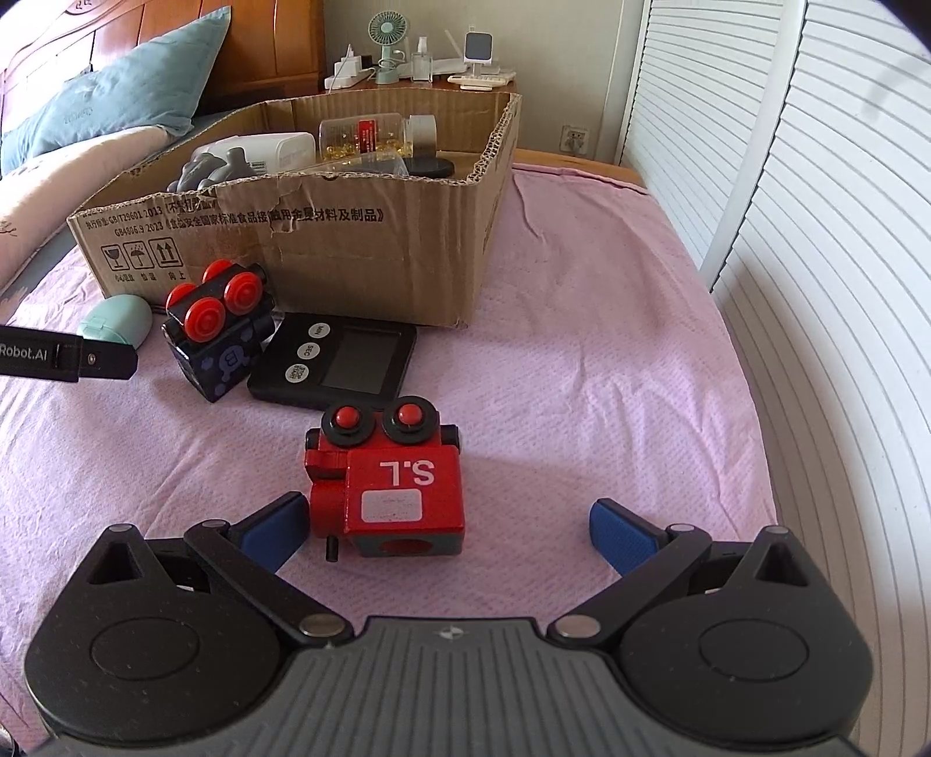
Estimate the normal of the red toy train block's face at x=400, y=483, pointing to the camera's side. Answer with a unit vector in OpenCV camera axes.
x=0.06, y=-0.63, z=-0.77
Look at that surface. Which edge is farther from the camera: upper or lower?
upper
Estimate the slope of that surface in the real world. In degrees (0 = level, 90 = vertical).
2 deg
